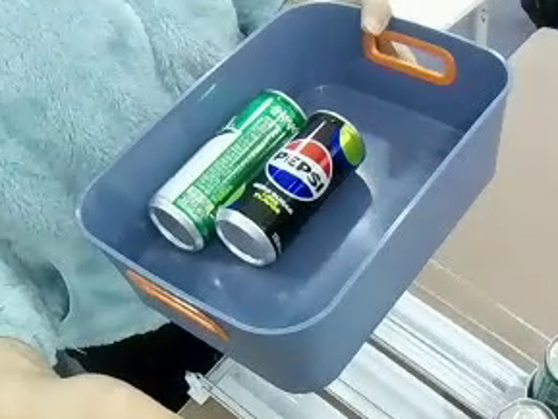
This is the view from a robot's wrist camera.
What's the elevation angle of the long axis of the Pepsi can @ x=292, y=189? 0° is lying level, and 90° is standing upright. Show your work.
Ends: upper x=352, y=125; lower x=234, y=253
Axis, lower to upper (right, down, forward): [0.61, -0.68, 0.40]
Up: [-0.14, -0.61, -0.78]
Result: 1°
